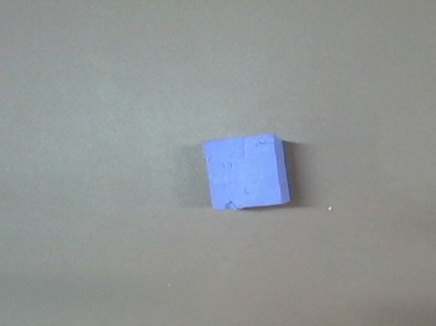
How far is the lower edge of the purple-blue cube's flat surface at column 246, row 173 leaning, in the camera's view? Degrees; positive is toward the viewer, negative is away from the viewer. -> 0
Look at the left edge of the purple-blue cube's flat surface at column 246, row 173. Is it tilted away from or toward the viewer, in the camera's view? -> Away from the viewer
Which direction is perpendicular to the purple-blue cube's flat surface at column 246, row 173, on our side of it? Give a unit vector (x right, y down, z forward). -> x=-0.25, y=-0.02, z=-0.97
